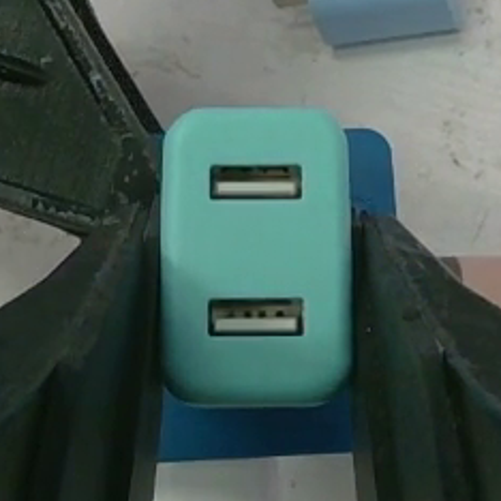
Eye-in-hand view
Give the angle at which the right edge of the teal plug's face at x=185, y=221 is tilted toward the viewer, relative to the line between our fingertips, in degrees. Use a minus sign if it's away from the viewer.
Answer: -2
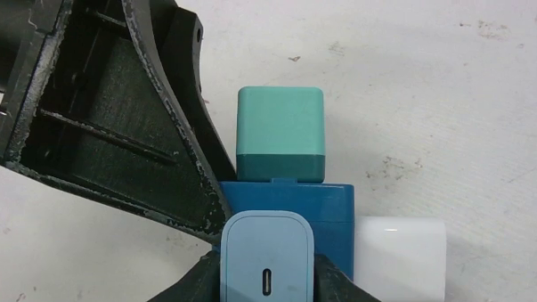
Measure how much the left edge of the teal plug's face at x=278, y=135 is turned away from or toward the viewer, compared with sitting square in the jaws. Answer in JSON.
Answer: {"direction": "toward", "degrees": 3}
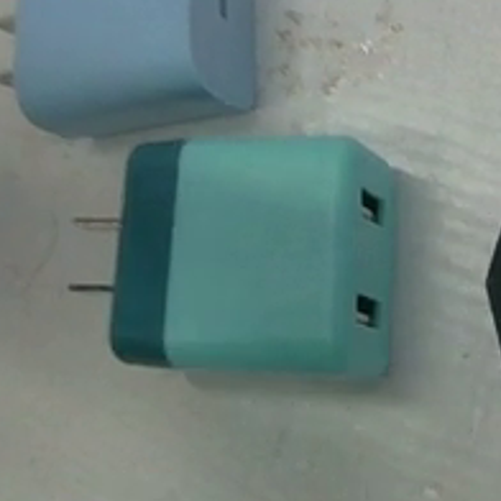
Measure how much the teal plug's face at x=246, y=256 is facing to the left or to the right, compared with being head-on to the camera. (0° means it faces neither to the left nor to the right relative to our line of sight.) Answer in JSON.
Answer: {"direction": "left", "degrees": 24}
